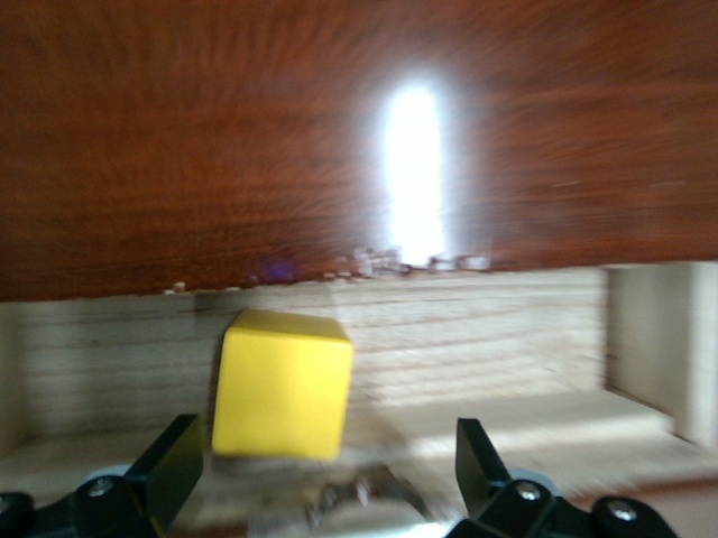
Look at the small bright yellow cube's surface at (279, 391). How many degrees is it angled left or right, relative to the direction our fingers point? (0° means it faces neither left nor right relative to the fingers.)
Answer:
8° right
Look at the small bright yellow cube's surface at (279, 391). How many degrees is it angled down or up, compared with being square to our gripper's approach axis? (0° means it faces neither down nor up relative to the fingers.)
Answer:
4° up
